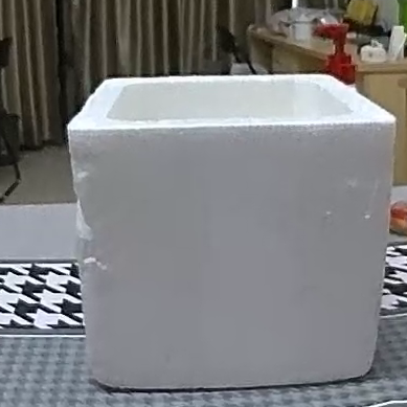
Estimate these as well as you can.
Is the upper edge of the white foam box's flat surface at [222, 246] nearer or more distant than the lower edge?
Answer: nearer
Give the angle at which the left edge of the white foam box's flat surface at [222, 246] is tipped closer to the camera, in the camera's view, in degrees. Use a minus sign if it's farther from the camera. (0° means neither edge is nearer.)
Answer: 3
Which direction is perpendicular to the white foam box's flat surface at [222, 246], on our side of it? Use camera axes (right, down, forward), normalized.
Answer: (0.03, 0.33, -0.95)
